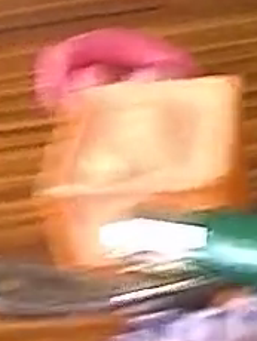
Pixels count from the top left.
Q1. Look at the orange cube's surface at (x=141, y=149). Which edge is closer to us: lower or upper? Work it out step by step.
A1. Normal (right, down, forward): x=-0.21, y=-0.75, z=-0.63
Result: Lower.

